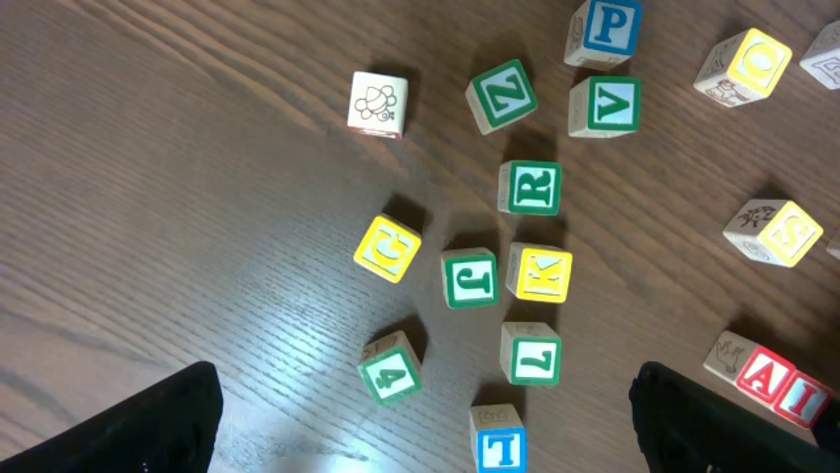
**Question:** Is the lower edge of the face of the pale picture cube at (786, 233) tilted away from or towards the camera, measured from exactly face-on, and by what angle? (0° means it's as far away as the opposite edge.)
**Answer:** Away from the camera by 7°

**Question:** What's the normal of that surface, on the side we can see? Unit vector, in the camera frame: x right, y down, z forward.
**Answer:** x=0.02, y=0.09, z=-1.00

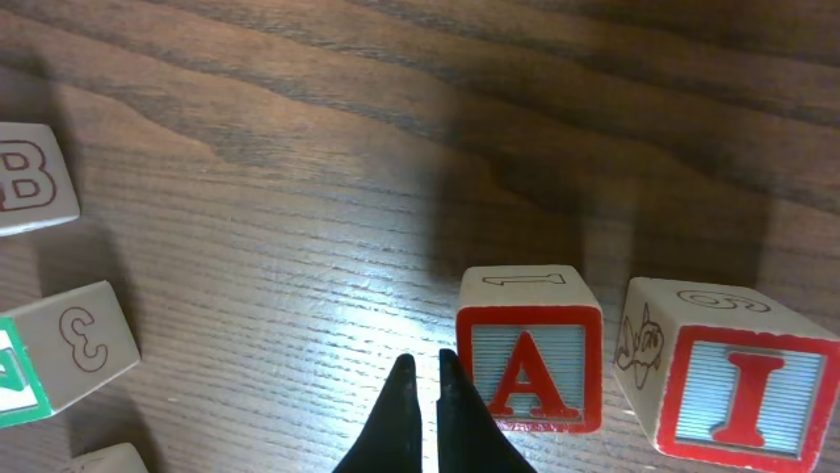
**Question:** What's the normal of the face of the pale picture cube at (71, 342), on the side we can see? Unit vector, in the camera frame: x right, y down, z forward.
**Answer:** x=0.94, y=-0.28, z=-0.21

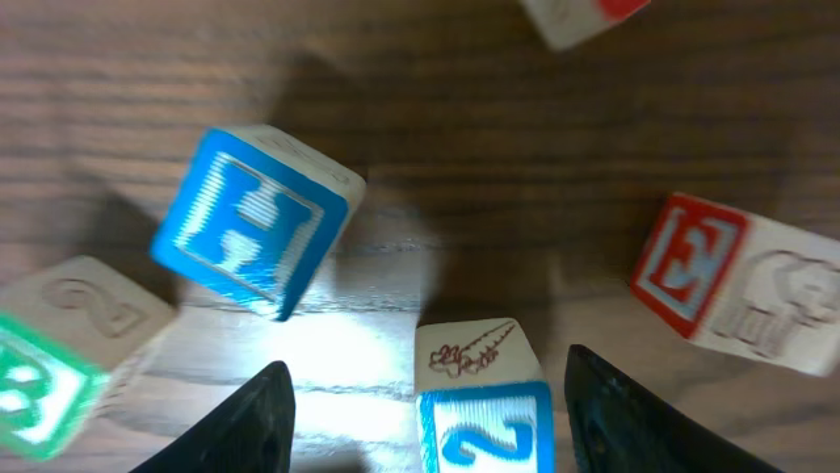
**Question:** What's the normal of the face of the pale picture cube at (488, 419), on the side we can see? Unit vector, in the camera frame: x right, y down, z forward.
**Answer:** x=0.00, y=0.23, z=-0.97

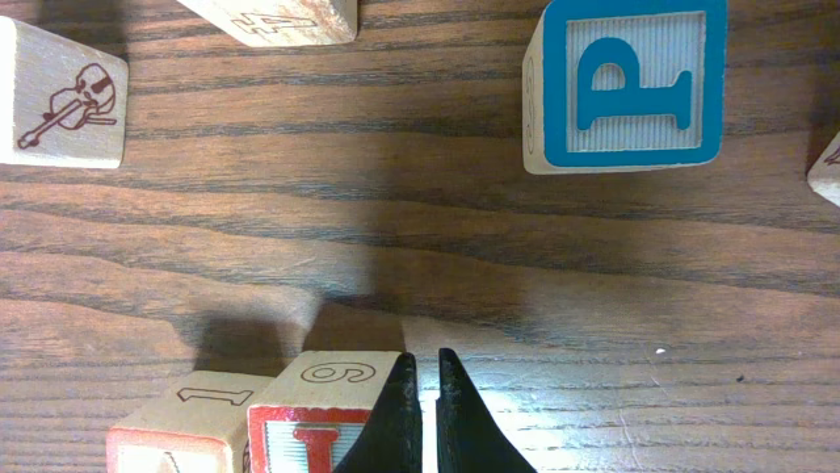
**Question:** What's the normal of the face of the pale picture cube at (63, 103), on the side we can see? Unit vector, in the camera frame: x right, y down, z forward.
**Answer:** x=0.98, y=0.15, z=-0.08

